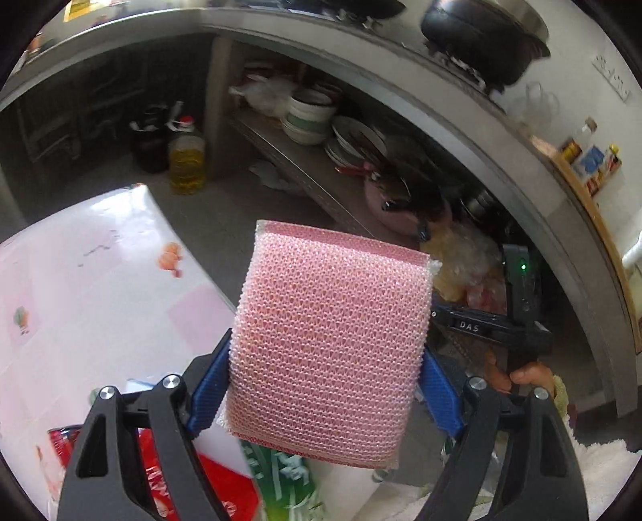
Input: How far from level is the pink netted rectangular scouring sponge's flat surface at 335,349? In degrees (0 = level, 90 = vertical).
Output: 27°
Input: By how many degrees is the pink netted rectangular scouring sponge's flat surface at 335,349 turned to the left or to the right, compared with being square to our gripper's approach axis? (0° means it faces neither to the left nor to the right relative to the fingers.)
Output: 3° to the left
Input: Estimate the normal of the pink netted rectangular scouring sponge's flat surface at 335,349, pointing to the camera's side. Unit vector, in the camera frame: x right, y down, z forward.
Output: [-0.03, -0.25, -0.97]
